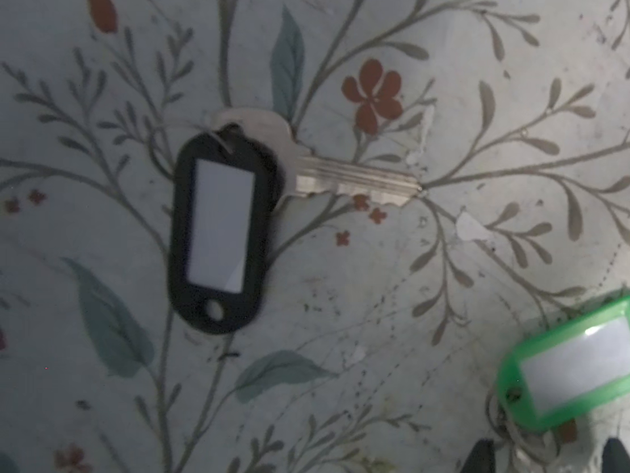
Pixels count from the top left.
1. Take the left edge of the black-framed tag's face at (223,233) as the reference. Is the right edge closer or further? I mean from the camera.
closer
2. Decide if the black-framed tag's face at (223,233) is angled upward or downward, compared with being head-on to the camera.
downward
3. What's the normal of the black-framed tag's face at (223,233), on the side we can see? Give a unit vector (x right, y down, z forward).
(-0.49, 0.16, -0.86)
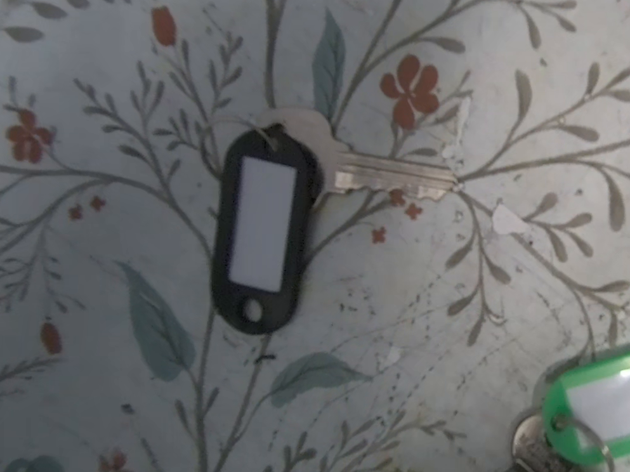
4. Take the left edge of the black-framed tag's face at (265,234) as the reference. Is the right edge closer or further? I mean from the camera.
closer
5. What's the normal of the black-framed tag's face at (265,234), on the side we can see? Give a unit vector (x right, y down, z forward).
(-0.54, 0.01, -0.84)
